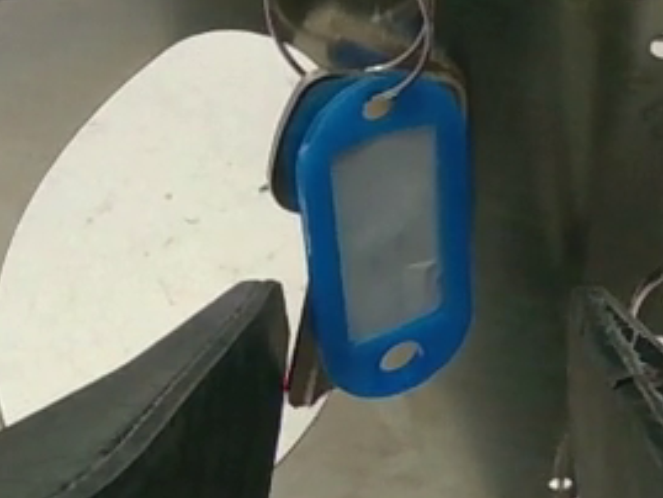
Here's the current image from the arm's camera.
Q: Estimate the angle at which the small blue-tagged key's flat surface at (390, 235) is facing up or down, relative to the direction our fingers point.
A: up by 24 deg
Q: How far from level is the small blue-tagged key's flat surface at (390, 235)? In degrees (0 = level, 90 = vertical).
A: 81 deg
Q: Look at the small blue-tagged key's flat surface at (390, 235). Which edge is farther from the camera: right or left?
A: right
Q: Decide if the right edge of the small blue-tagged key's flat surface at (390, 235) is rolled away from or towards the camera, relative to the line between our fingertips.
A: away
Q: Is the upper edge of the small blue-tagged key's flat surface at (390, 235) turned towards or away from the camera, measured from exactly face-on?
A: towards
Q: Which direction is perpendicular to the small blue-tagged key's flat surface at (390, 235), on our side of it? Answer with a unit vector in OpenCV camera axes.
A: x=0.25, y=0.48, z=-0.84
